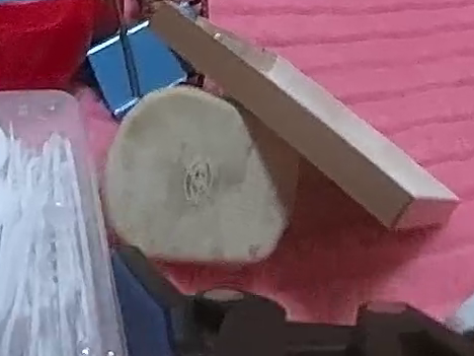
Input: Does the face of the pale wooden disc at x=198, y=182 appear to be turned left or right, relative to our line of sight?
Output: Right
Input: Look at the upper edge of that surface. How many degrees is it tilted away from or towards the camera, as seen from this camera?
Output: Towards by 1°
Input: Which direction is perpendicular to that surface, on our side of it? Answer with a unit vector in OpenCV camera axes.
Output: x=0.20, y=0.01, z=-0.98
